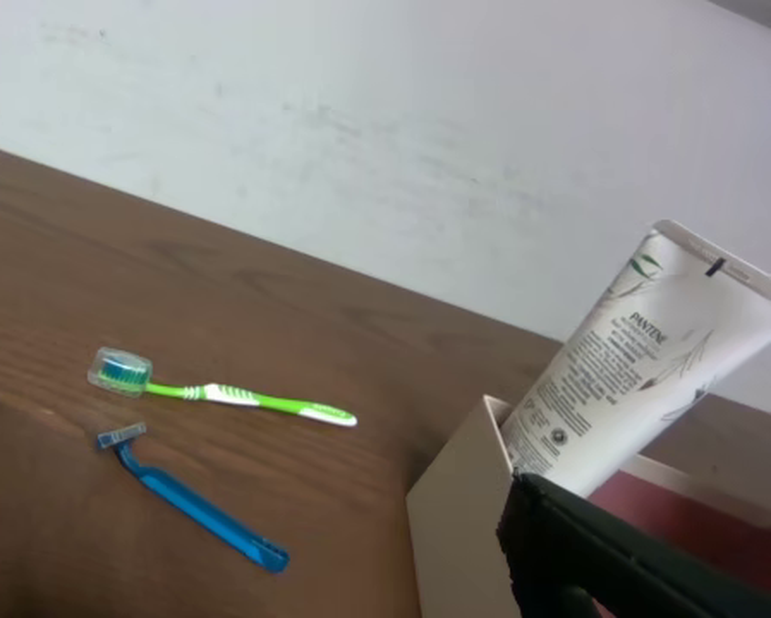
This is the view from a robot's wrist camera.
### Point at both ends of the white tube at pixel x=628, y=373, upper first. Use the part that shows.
x=738, y=250 and x=533, y=479

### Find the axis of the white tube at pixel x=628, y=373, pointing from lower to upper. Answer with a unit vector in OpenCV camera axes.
x=0.52, y=-0.82, z=-0.23

